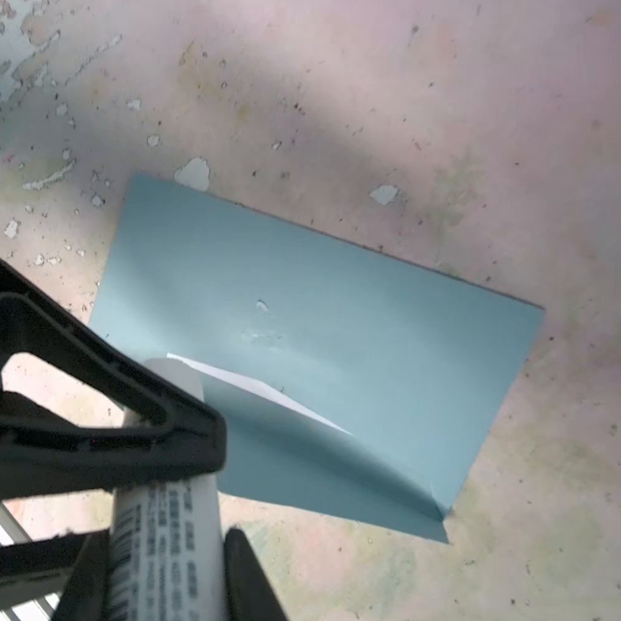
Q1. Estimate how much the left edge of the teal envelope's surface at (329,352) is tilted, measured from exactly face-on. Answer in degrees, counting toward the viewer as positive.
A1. 5

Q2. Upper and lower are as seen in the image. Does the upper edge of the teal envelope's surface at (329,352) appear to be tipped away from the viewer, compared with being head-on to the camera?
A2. No

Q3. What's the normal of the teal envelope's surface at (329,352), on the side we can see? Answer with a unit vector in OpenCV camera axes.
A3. x=0.05, y=0.09, z=-0.99

